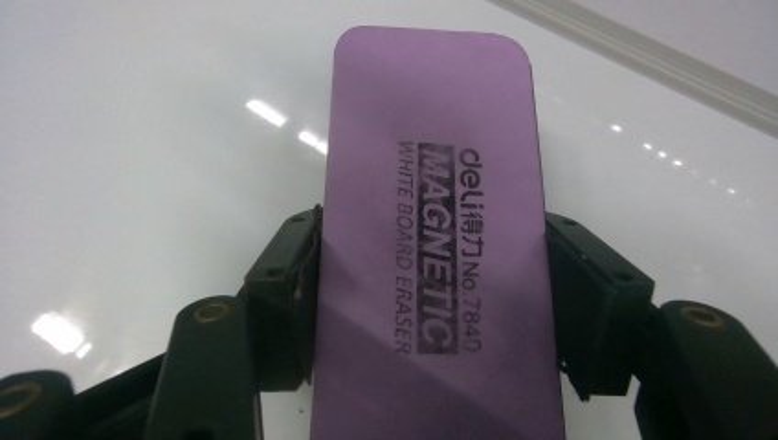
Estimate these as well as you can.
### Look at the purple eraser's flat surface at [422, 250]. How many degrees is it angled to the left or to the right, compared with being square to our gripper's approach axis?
4° to the right

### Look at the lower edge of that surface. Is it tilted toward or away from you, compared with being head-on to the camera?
toward me

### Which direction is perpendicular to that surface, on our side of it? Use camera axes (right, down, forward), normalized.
[0.06, -0.23, -0.97]

